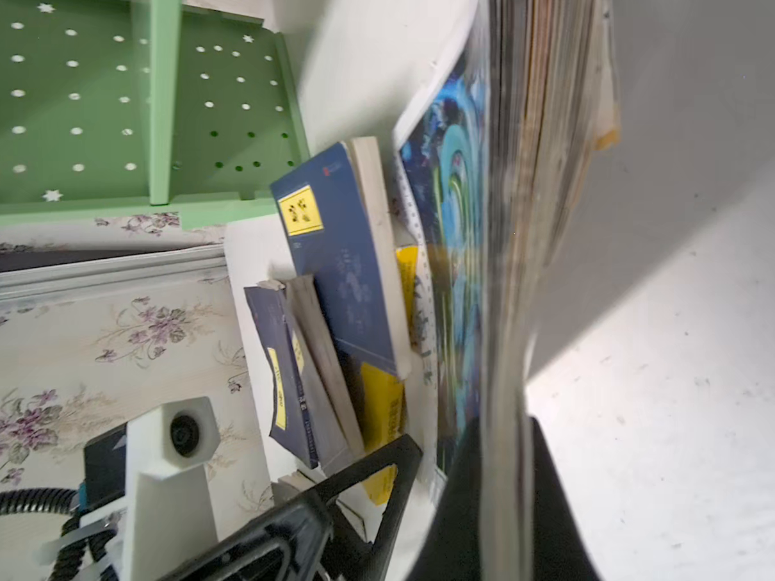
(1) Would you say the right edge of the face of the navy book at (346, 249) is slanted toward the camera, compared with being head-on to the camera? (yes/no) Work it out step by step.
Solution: Normal (right, down, forward): x=-0.86, y=0.30, z=-0.41
Result: yes
